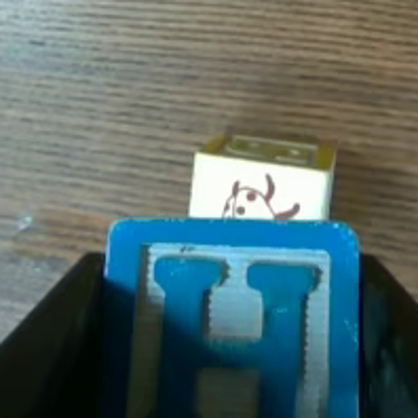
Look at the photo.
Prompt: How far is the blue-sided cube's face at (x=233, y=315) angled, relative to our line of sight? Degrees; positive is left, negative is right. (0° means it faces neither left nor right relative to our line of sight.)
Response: 4

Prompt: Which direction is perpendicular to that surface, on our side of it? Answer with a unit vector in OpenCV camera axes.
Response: x=-0.10, y=0.07, z=-0.99

